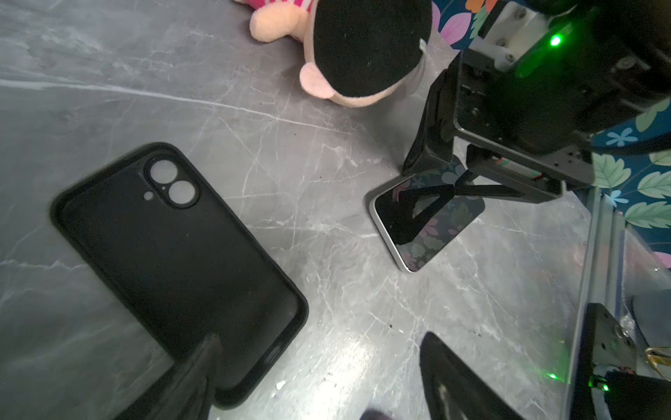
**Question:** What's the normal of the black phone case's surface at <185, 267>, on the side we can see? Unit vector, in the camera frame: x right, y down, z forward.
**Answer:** x=0.40, y=-0.31, z=-0.86

